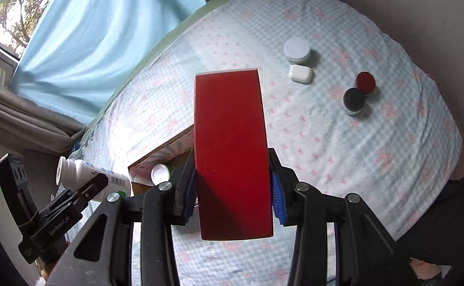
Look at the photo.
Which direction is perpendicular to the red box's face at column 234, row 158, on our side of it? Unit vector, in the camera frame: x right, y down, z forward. (-0.05, -0.06, -1.00)
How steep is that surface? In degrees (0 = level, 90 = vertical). 21°
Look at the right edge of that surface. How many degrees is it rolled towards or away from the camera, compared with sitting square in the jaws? Towards by 3°
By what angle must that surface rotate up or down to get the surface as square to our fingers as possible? Turn it down by 30°
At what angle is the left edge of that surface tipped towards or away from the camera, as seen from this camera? Away by 2°
